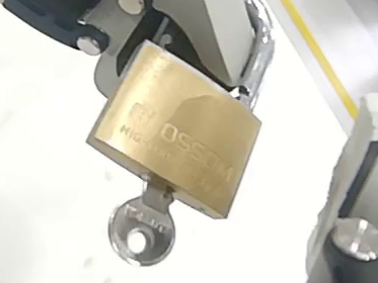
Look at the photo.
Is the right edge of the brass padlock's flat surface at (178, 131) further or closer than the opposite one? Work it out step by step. Normal (right, down, forward): x=0.47, y=-0.19, z=-0.86
Result: further
